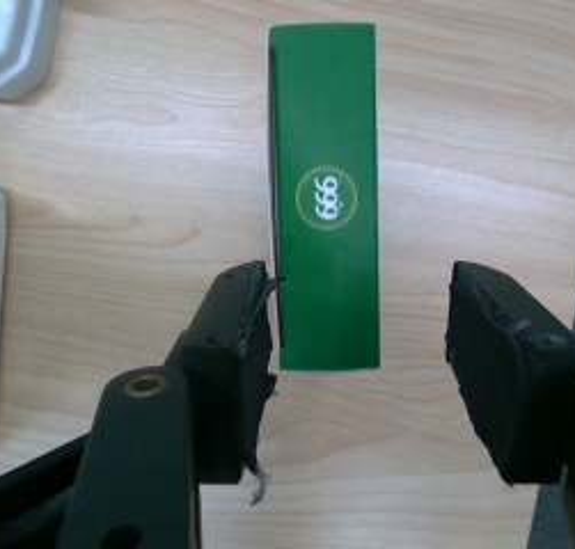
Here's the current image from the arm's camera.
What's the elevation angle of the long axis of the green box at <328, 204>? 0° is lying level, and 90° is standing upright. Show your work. Ends: upper <321, 24>; lower <335, 369>
Axis, lower to upper (right, down, forward): x=-0.05, y=-1.00, z=-0.06
Up: x=-0.04, y=0.06, z=-1.00
Result: 0 degrees
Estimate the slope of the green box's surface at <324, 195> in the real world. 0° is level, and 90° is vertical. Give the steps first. Normal (right, down, forward): x=-0.09, y=0.06, z=-0.99
Up: x=-0.04, y=0.06, z=-1.00
Result: 2 degrees
